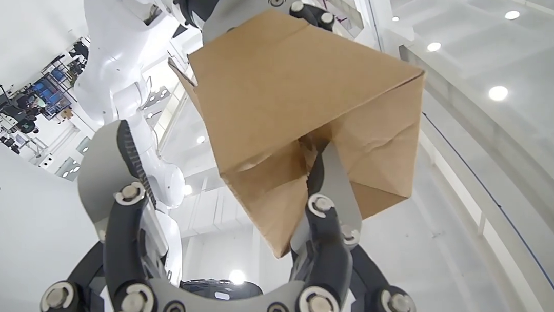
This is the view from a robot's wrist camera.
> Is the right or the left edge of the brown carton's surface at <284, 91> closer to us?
The right edge.
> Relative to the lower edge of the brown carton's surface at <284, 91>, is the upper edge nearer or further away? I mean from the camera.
Further away.
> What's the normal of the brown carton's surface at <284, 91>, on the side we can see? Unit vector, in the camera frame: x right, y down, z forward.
(-0.20, -0.59, -0.78)
